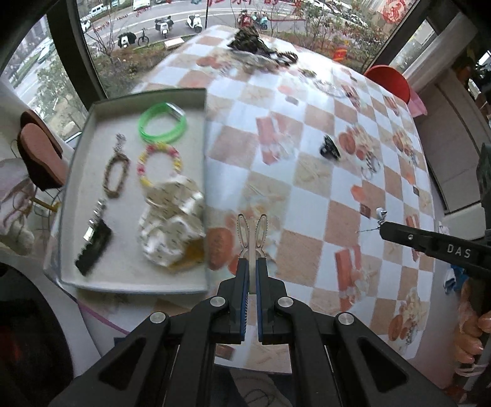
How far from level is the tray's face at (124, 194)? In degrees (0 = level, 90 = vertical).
1°
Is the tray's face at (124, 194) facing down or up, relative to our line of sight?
up
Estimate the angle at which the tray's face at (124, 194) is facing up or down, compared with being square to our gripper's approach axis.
up by 30°
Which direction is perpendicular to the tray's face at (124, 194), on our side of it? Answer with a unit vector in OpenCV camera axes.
x=0.15, y=-0.30, z=-0.94
